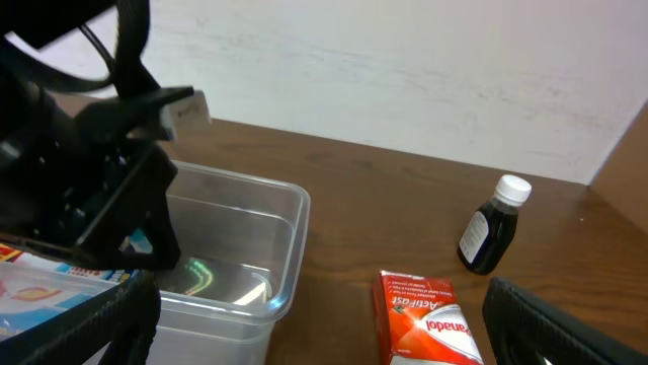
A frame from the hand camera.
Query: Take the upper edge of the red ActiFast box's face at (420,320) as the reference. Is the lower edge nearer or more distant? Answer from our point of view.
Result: Nearer
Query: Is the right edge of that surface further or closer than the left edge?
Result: Further
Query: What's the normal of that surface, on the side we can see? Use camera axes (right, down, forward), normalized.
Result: x=0.15, y=-0.83, z=-0.53
